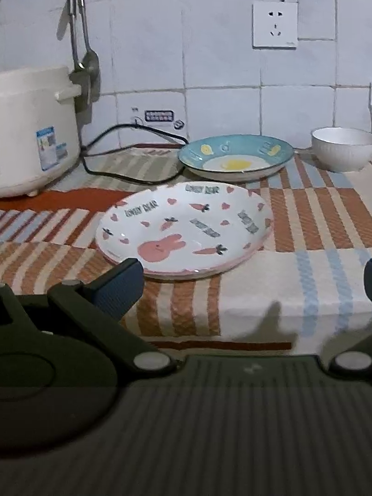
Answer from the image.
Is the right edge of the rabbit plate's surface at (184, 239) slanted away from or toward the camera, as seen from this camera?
toward the camera
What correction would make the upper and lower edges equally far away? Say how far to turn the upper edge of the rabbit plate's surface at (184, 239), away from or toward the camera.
turn it toward the camera by 57 degrees
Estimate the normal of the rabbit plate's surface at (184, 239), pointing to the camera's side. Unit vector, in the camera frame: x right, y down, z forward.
(-0.11, -0.82, -0.56)
